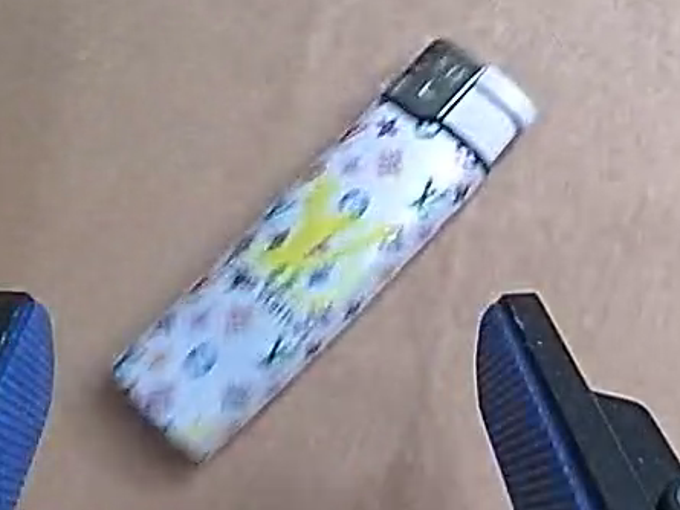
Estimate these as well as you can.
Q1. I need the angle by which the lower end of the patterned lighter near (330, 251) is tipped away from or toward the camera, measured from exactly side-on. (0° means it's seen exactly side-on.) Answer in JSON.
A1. {"direction": "toward", "degrees": 8}

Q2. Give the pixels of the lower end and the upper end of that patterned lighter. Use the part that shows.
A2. (157, 429) and (497, 66)

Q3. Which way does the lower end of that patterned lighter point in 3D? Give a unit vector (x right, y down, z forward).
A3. x=-0.67, y=0.73, z=-0.13

